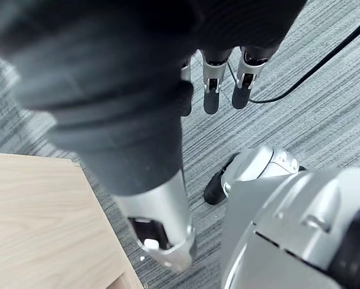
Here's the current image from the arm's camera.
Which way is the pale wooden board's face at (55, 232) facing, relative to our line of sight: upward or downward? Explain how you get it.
Normal (right, down, forward): [0.81, -0.58, -0.09]
Result: Up.
